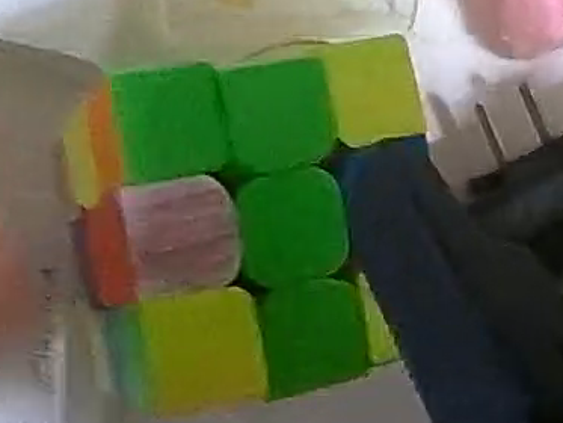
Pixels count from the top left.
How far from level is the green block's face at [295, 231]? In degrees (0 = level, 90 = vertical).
14°
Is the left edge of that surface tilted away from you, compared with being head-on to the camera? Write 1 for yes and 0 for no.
0
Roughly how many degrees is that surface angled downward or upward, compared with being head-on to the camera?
upward by 3°
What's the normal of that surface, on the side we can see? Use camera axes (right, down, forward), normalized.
[0.31, -0.07, -0.95]
